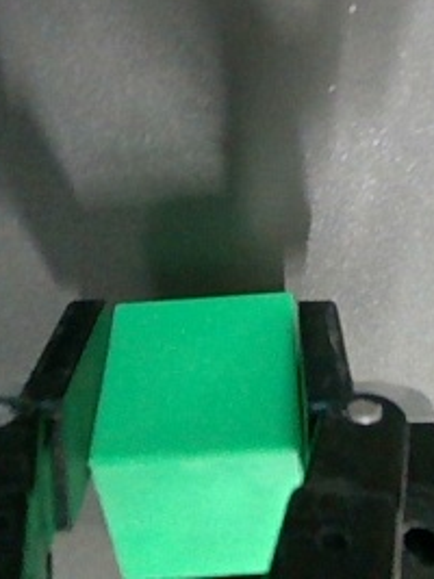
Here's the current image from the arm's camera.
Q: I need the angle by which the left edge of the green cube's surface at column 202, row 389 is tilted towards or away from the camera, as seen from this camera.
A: 4 degrees away
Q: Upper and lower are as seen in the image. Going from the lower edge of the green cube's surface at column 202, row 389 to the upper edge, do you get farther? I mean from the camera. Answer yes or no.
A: yes
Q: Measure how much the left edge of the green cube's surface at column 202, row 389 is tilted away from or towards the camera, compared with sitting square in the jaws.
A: 1 degree towards
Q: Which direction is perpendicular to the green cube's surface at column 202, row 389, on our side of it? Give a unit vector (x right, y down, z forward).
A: [-0.04, -0.65, -0.76]
